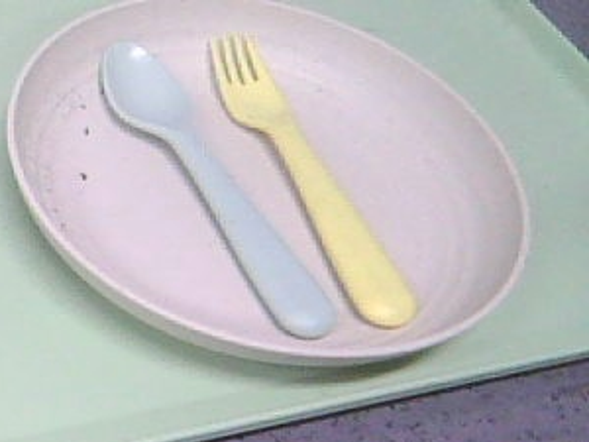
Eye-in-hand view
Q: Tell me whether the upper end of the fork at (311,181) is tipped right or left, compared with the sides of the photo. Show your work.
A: Ends: upper (219,36); lower (403,324)
Result: Left.
